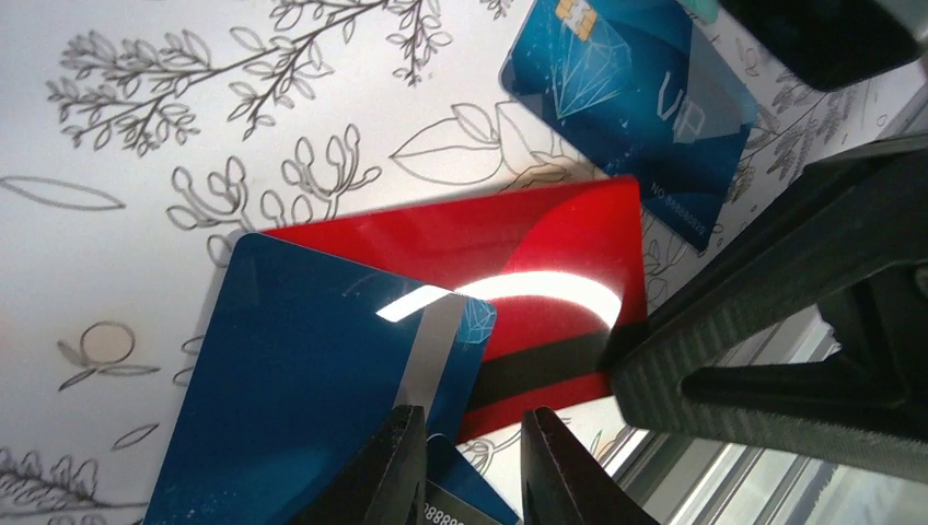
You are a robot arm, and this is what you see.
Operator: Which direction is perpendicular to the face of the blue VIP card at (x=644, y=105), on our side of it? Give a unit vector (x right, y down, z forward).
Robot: (0.49, 0.09, -0.87)
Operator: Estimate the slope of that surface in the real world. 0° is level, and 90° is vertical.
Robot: 0°
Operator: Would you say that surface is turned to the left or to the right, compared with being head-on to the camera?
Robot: Right
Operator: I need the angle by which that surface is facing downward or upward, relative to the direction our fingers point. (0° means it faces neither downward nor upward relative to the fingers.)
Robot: 18° up
